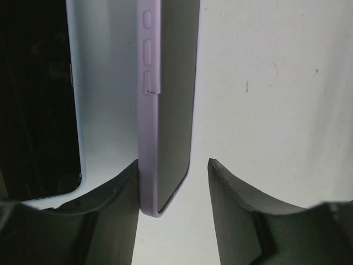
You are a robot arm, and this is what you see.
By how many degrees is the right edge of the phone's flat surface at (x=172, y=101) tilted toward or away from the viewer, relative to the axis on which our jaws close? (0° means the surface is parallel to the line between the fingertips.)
74 deg away from the viewer
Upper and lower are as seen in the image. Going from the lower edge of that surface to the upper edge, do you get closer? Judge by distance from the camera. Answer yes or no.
Yes
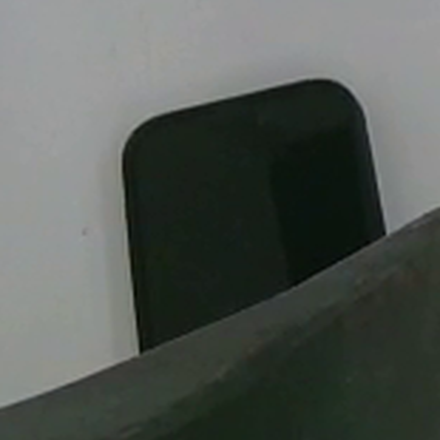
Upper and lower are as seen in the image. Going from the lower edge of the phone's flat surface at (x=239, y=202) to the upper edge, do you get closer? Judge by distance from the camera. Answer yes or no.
No
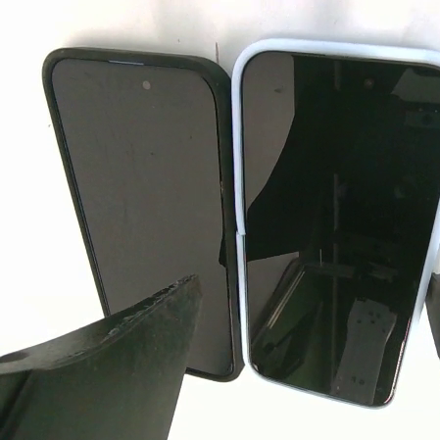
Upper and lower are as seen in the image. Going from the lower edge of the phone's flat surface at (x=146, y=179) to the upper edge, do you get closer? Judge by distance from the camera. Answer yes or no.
Yes
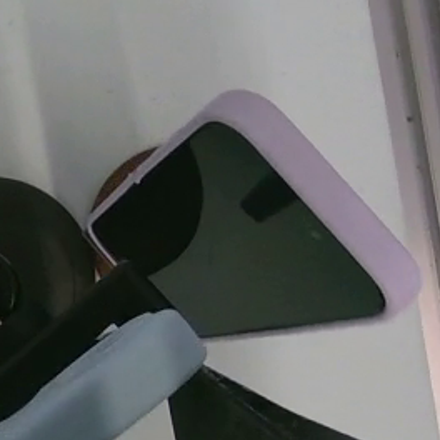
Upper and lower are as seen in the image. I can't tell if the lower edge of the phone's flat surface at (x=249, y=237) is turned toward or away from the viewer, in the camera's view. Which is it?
Away from the viewer
